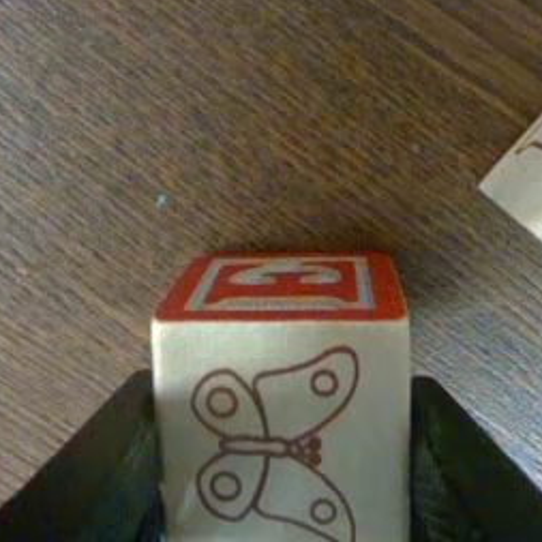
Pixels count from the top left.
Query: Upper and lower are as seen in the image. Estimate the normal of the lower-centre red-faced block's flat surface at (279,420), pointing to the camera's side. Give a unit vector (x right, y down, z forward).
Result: x=-0.07, y=0.22, z=-0.97
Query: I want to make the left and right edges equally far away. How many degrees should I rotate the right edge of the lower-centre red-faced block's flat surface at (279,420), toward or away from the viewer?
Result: turn it 4 degrees away from the viewer
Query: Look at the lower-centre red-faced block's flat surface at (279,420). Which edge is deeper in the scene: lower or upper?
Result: lower
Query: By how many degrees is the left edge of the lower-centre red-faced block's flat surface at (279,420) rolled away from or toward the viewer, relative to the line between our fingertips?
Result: 3 degrees away
